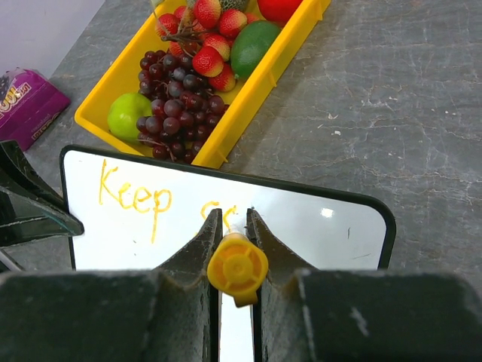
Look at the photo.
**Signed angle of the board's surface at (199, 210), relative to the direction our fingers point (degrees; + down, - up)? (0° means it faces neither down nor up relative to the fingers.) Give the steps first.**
Normal (right, down, forward): x=-0.38, y=0.24, z=-0.89
Fingers: x=-0.02, y=-0.77, z=0.64
Result: -36

